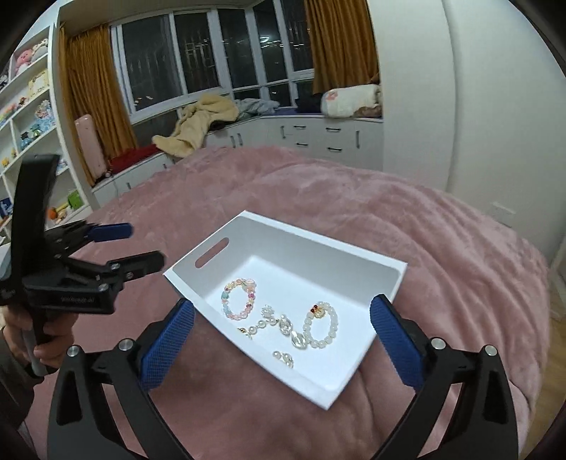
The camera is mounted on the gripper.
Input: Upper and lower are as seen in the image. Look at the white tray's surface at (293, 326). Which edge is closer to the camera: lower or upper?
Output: The lower edge
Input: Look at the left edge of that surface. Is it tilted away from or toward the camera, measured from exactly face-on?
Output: Away from the camera
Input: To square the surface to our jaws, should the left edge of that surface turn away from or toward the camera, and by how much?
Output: Turn it 11 deg toward the camera
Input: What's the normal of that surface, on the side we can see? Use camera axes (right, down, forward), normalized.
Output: x=-0.18, y=-0.78, z=-0.60
